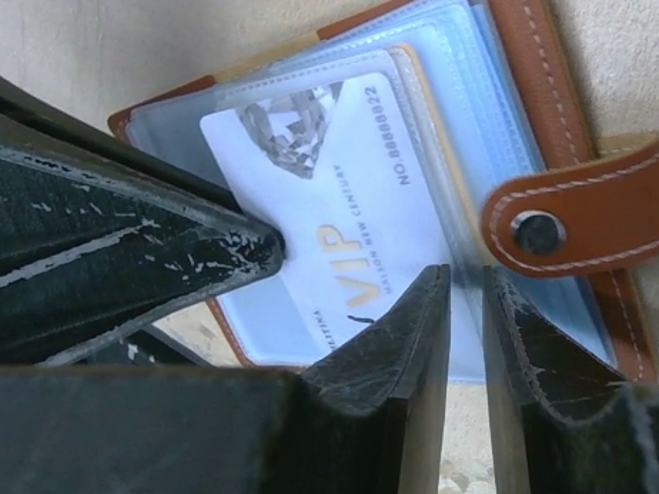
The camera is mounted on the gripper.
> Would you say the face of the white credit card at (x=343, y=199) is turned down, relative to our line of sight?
Yep
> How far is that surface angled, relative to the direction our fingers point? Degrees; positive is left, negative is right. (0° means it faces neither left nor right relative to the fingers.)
25
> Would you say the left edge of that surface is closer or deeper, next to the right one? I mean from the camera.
Deeper
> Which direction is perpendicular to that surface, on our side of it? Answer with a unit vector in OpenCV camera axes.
(-0.57, 0.50, -0.65)
